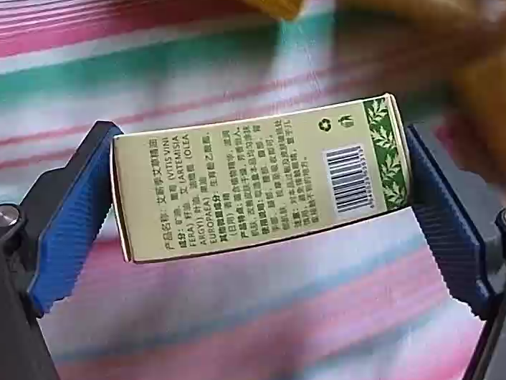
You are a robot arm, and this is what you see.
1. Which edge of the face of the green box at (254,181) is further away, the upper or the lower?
upper
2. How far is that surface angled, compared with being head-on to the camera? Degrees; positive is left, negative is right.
-5
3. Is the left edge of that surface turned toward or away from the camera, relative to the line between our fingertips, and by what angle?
5 deg toward
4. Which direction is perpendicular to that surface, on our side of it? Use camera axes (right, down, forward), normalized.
[0.08, -0.13, -0.99]
